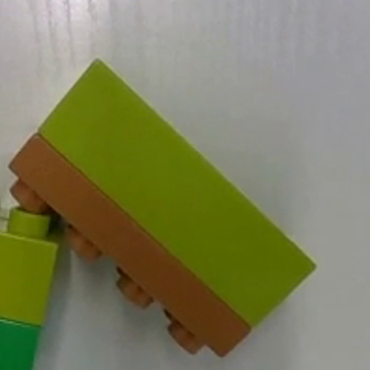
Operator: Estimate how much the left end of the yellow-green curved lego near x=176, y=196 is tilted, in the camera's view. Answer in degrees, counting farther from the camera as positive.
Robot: -7
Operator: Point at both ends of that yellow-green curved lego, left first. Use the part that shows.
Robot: x=68, y=92 and x=283, y=299
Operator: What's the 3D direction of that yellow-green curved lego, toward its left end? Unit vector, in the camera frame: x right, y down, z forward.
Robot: x=-0.72, y=-0.69, z=-0.12
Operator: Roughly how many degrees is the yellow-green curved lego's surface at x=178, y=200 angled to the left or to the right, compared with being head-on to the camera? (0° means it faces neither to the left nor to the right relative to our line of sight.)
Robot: right by 4°
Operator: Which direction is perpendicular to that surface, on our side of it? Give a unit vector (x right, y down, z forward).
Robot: x=0.08, y=0.09, z=-0.99
